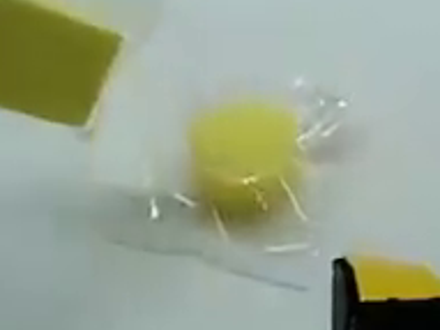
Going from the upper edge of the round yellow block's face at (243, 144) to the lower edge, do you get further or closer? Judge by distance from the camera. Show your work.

Normal (right, down, forward): [-0.16, -0.61, -0.78]
Result: Closer

